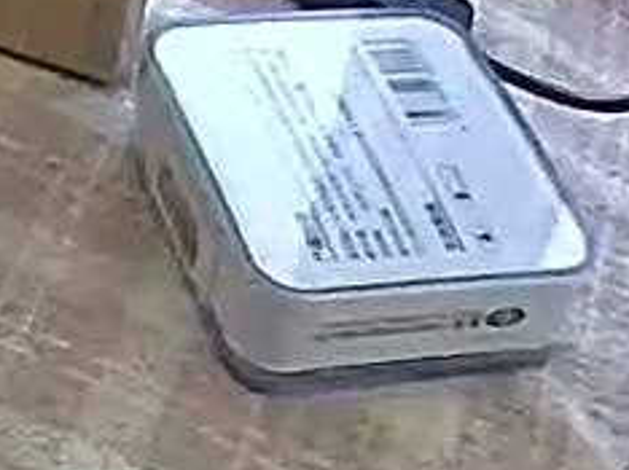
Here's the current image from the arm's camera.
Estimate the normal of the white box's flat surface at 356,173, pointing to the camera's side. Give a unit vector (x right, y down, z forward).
x=0.22, y=-0.69, z=-0.69
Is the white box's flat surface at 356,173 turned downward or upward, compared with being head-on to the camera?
Up
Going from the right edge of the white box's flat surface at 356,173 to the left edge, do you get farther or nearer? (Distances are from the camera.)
Nearer
